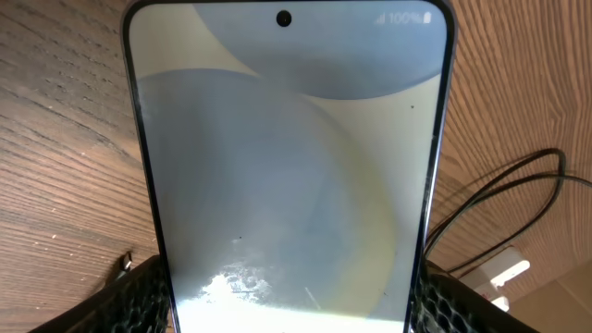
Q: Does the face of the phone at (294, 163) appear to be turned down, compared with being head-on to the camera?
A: yes
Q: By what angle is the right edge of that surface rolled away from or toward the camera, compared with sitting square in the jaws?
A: 2 degrees toward the camera
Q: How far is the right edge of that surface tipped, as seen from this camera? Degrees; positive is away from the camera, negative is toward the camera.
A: -2
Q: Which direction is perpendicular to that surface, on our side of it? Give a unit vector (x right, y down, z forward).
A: (-0.03, 0.32, -0.95)
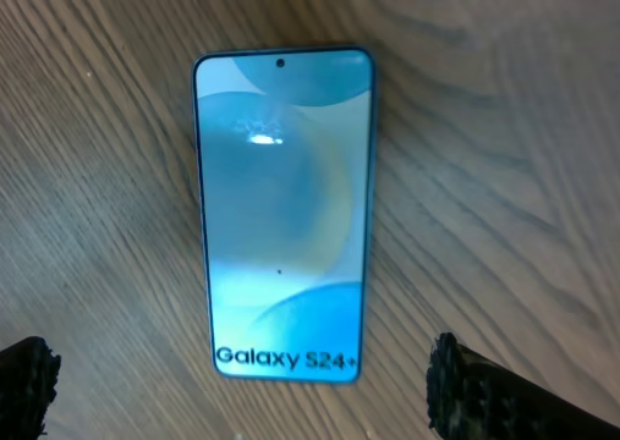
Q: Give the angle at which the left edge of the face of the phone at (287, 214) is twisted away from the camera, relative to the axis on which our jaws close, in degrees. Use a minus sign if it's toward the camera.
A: 8
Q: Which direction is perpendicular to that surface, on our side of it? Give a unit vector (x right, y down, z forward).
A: (0.01, 0.28, -0.96)
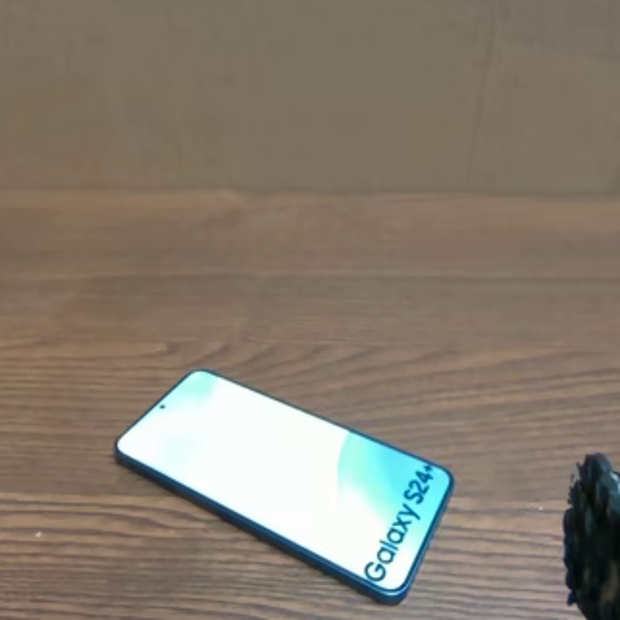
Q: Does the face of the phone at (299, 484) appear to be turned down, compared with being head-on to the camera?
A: no
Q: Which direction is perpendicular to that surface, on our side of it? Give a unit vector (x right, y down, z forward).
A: (0.02, -0.82, -0.57)
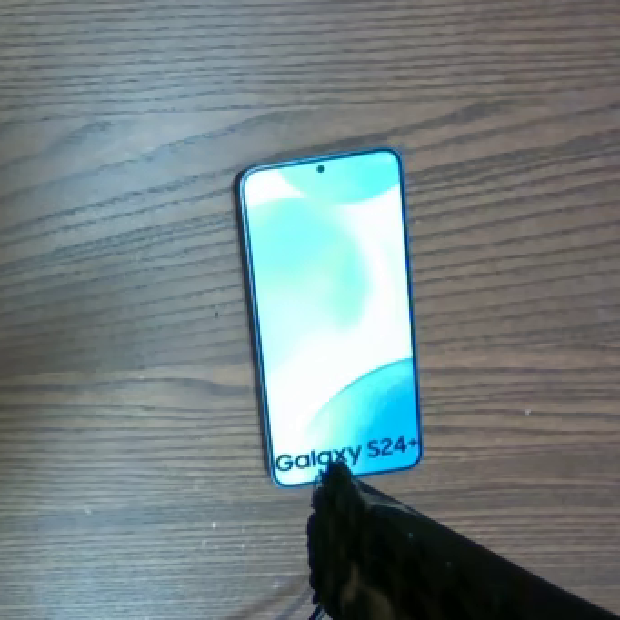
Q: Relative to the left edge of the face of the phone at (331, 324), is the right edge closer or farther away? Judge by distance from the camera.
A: farther away
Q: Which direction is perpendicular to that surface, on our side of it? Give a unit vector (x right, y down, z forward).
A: (0.41, 0.17, -0.90)
